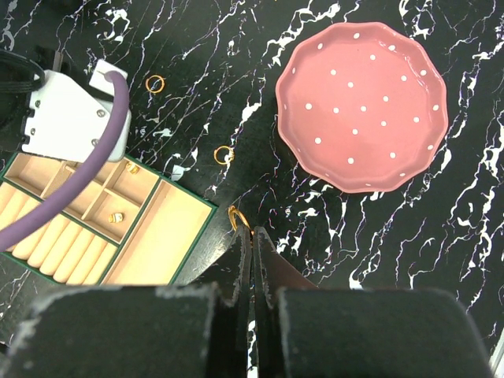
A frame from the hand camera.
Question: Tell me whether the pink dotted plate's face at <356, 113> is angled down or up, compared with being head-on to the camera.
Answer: up

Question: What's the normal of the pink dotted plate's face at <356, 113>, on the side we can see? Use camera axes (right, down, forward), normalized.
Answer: (0.03, -0.07, -1.00)

